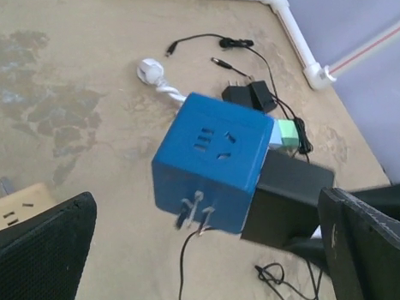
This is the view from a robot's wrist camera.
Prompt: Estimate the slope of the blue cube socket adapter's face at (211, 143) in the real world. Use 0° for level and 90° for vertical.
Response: 31 degrees

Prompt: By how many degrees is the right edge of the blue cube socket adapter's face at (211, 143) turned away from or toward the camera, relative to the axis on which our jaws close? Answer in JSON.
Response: {"direction": "away", "degrees": 7}

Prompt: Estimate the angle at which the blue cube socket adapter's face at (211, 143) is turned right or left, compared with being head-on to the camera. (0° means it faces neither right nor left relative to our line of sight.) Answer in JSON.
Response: {"direction": "right", "degrees": 6}

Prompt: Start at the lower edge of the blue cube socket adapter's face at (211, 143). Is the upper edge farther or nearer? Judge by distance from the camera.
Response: farther

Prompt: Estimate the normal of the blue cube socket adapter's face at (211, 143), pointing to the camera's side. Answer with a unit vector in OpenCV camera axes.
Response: [0.06, -0.55, -0.83]

